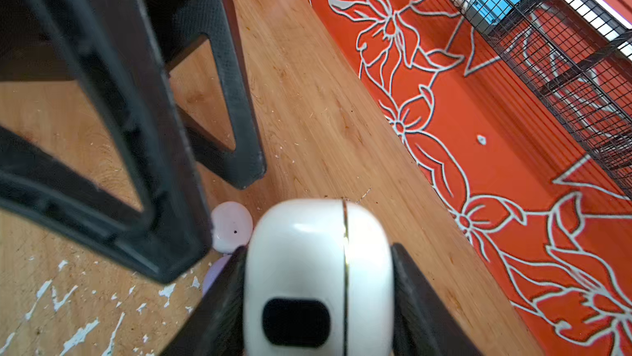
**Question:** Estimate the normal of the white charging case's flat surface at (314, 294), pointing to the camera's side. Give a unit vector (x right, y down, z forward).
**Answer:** x=-0.02, y=0.15, z=-0.99

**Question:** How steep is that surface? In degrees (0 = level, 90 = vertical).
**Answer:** 51 degrees

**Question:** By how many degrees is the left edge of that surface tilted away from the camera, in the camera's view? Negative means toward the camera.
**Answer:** 1

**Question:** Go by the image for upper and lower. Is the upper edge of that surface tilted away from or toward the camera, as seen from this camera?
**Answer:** Toward

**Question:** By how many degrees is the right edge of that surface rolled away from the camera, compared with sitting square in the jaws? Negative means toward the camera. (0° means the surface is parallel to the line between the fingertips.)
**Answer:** -1

